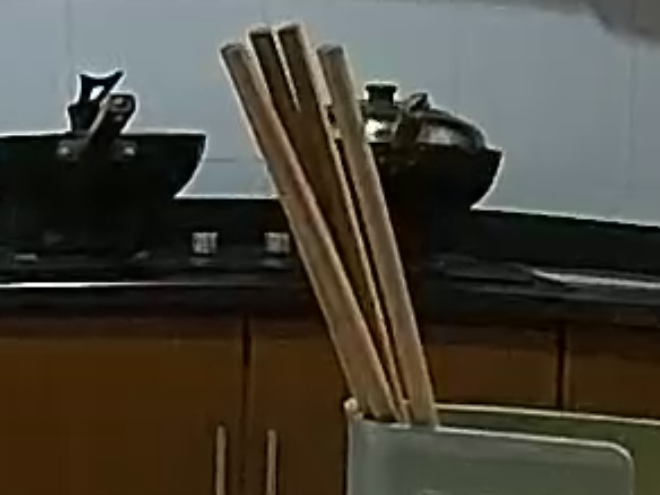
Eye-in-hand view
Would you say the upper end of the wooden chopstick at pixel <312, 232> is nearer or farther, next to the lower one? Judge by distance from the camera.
nearer
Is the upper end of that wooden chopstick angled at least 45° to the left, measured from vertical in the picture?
no
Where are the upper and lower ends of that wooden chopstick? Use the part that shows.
<234, 42> and <384, 426>
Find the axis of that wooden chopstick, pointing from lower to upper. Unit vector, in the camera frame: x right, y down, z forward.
x=-0.33, y=-0.90, z=-0.27
